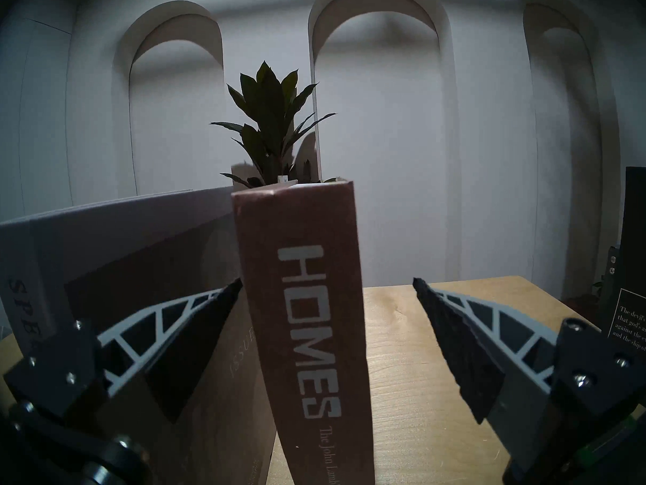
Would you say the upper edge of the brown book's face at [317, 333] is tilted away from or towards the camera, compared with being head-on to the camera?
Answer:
Towards.
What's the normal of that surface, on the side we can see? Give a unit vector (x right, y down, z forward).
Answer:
x=-0.04, y=0.27, z=-0.96
